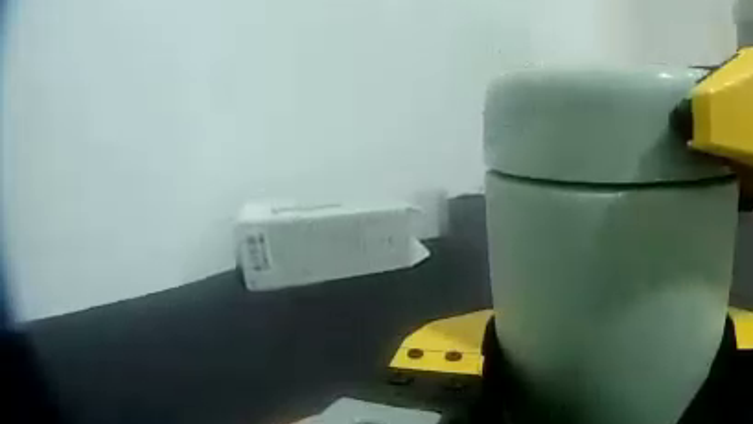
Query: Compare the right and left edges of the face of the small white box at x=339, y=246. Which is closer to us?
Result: Left.
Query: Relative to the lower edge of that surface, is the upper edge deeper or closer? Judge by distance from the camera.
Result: Closer.
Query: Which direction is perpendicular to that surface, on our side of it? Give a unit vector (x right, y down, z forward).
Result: x=0.23, y=0.29, z=-0.93
